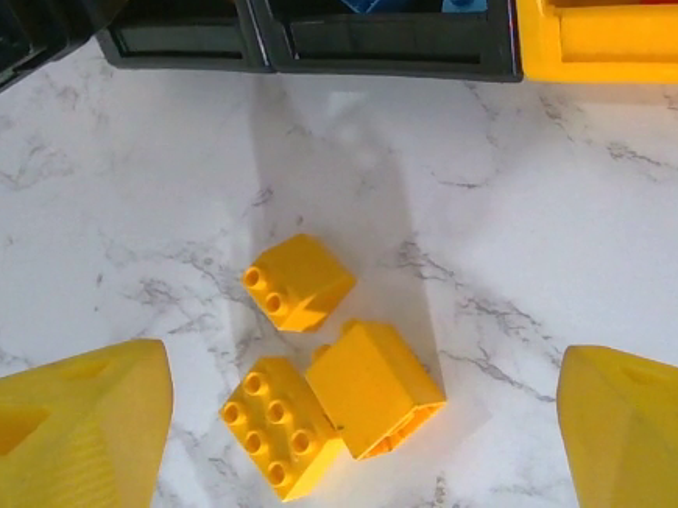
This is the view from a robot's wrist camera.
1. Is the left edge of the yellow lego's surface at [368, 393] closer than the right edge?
Nope
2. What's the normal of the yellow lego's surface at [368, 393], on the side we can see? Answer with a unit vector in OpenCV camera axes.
(-0.48, -0.15, -0.86)
